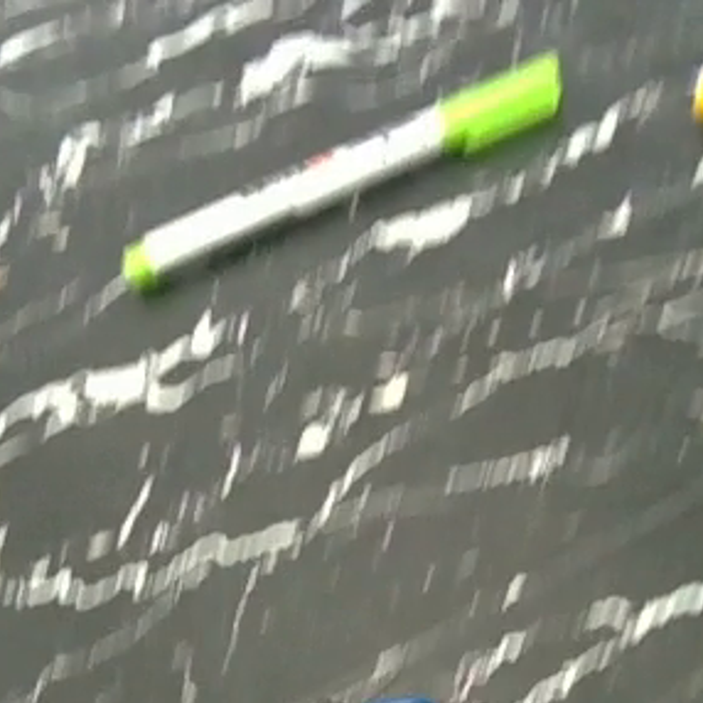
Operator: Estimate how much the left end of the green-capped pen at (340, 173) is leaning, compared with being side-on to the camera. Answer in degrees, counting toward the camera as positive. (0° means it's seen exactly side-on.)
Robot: 13
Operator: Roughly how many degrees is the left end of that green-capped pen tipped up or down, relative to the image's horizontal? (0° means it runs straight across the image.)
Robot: down by 23 degrees
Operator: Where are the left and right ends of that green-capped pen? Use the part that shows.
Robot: (121, 269) and (563, 77)
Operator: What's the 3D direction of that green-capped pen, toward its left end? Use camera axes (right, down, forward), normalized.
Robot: (-0.90, 0.42, -0.16)
